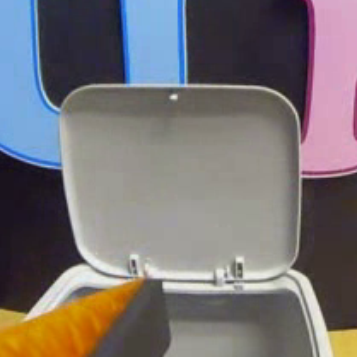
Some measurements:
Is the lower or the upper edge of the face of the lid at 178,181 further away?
lower
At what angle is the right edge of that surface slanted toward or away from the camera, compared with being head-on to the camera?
5 deg toward
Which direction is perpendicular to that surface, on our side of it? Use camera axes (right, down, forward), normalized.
x=-0.08, y=0.39, z=-0.92
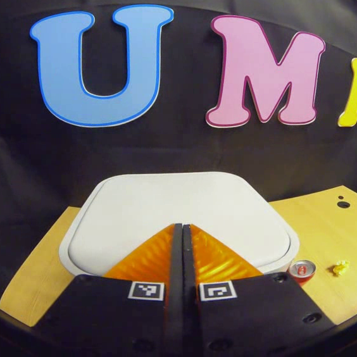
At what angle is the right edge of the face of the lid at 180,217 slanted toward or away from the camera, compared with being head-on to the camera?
0 deg
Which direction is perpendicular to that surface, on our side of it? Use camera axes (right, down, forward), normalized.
x=0.00, y=-0.90, z=-0.45
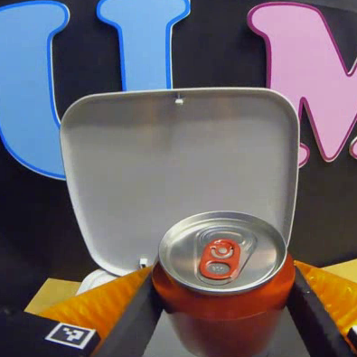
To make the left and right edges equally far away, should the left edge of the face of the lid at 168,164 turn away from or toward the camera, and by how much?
turn it 2 deg away from the camera
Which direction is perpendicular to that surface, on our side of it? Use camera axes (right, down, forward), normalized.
x=0.06, y=0.40, z=-0.91
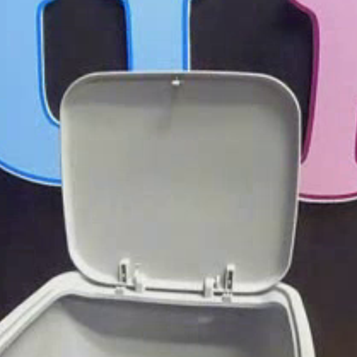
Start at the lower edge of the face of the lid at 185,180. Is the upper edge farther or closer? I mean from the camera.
closer
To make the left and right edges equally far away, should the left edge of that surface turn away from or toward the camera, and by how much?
turn it 5 deg toward the camera
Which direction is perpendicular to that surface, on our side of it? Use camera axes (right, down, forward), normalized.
x=-0.10, y=0.25, z=-0.96
